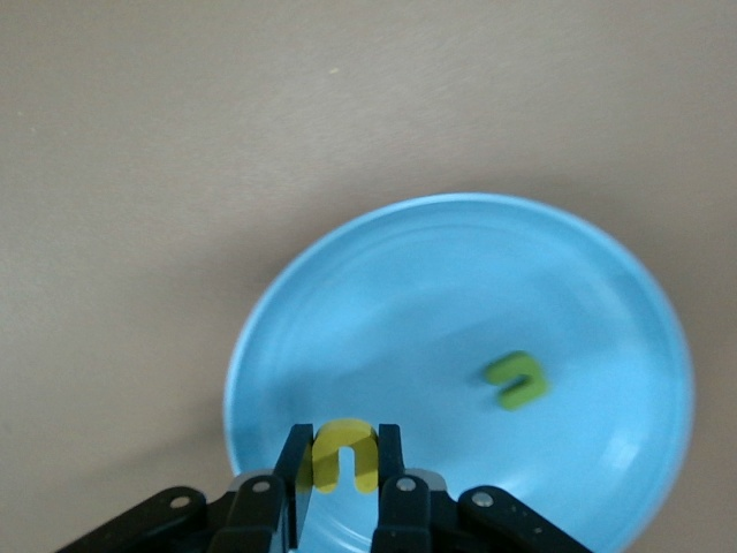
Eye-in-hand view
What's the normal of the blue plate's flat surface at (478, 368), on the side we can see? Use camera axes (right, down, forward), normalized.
x=-0.01, y=0.18, z=-0.98

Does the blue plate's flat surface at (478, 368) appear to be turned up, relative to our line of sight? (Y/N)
N

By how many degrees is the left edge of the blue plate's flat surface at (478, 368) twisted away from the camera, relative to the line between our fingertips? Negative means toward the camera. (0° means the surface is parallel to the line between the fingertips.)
0

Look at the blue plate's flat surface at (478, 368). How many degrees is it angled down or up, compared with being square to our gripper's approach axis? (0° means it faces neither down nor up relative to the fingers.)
Down by 6 deg.

